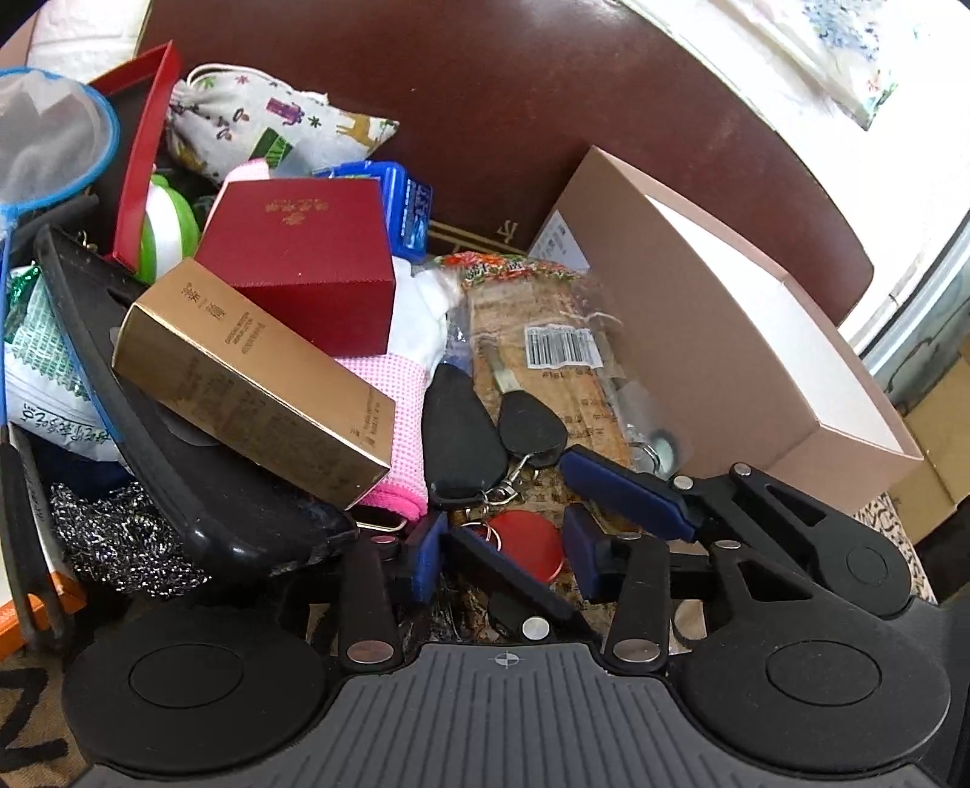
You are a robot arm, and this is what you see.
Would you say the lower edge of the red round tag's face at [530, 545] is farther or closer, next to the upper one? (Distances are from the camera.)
Closer.
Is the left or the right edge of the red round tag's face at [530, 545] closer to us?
Left.
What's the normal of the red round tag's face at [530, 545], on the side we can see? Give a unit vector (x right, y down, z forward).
(0.08, -0.68, -0.73)
